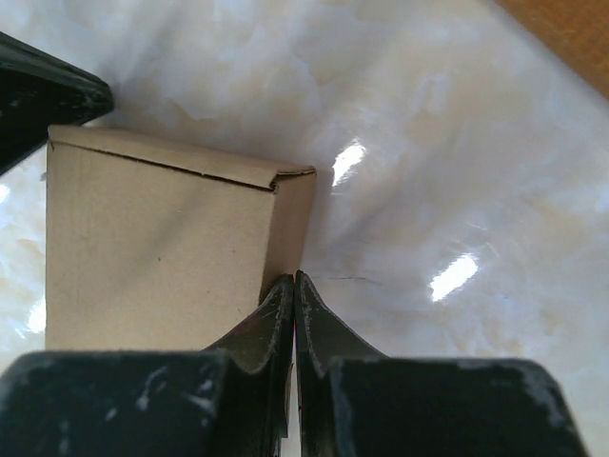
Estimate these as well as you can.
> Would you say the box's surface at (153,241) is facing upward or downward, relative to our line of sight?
Down.
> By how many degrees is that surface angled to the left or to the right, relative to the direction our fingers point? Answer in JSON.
{"direction": "left", "degrees": 22}
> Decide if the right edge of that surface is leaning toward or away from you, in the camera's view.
Toward.
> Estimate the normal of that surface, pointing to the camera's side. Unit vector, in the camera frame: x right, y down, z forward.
(-0.30, 0.22, -0.93)
